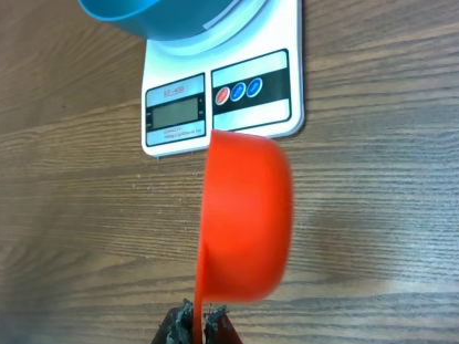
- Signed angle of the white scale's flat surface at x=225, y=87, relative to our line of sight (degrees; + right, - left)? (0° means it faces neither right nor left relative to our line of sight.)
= -32
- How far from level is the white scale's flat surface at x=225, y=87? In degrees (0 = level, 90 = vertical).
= 7 degrees.
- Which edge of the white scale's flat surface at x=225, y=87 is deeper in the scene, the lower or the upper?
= Upper.
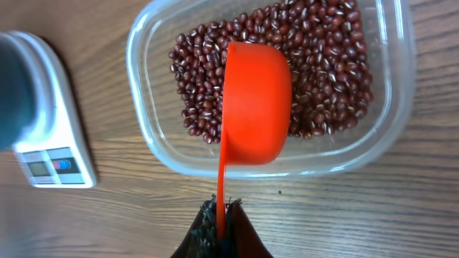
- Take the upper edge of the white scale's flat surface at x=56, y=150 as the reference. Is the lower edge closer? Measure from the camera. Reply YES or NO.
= NO
